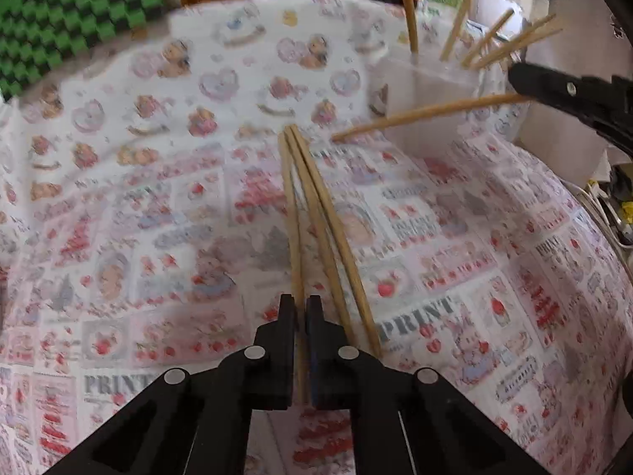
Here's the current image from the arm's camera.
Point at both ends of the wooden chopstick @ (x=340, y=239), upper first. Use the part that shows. (x=293, y=124) and (x=380, y=357)
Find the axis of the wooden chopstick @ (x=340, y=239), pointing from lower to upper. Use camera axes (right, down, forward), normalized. [-0.24, -0.77, 0.60]
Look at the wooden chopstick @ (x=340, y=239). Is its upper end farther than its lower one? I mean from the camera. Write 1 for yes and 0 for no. 1
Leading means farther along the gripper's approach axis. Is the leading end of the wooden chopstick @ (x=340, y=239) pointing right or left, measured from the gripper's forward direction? left
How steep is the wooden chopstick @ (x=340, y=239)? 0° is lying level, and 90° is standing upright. 1°
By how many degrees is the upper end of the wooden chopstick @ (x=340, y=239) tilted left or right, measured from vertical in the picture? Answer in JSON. {"direction": "left", "degrees": 20}
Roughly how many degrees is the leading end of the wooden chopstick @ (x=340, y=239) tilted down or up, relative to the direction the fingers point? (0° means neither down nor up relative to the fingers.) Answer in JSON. {"direction": "up", "degrees": 36}
